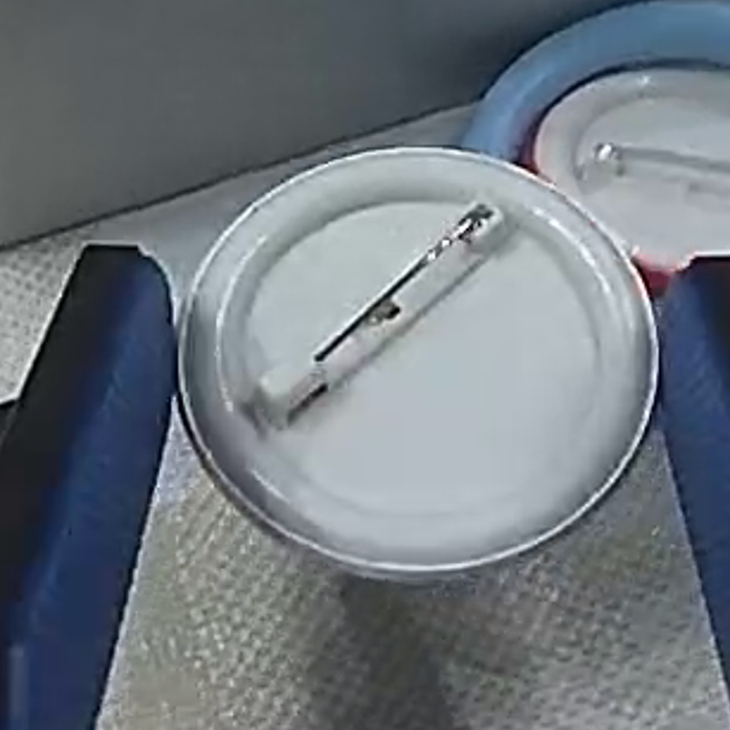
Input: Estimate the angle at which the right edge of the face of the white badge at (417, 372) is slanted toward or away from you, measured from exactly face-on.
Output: Toward me by 1°
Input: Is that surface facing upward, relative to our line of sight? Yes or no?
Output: Yes
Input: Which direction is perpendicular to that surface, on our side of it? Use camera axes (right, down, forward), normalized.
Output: x=-0.04, y=-0.43, z=-0.90
